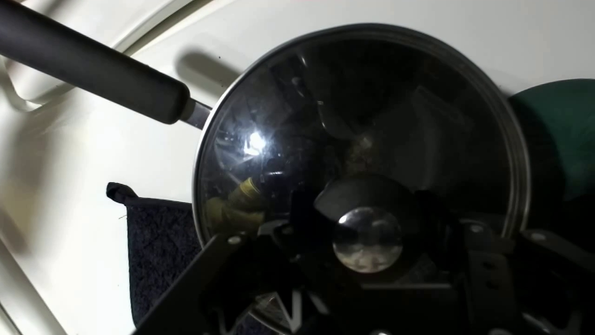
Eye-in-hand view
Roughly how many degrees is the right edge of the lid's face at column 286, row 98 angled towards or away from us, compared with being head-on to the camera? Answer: towards us by 4°
